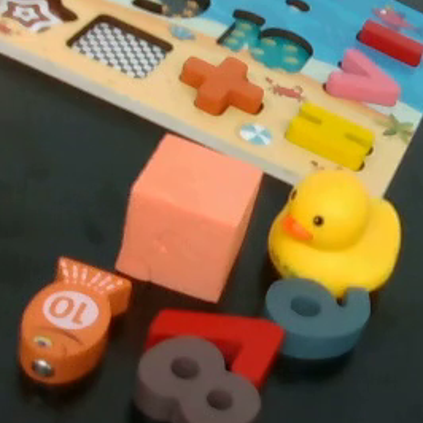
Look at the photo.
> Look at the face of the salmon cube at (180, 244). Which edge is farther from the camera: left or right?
Left.
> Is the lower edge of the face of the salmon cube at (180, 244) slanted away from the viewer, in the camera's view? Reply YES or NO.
YES
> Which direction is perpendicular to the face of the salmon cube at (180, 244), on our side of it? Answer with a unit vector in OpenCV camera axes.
[-0.22, 0.54, -0.81]
